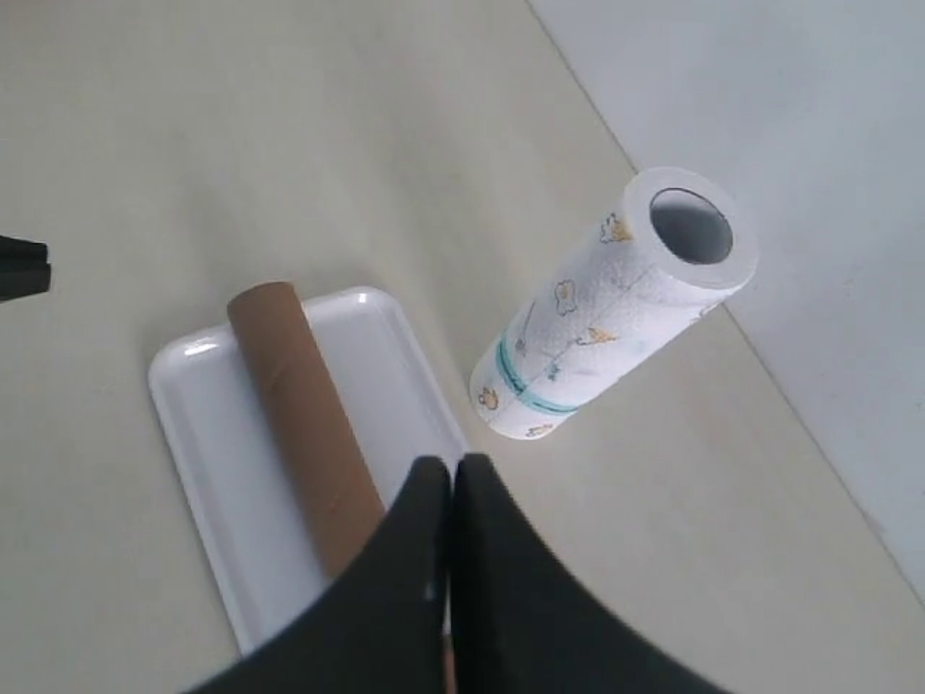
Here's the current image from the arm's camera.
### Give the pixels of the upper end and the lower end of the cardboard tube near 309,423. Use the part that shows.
255,286 and 363,564

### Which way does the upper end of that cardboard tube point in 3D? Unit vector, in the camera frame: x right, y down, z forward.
(-0.41, -0.88, 0.22)

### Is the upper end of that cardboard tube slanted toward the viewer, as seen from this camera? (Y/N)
N

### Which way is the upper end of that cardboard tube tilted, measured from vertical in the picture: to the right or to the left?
left

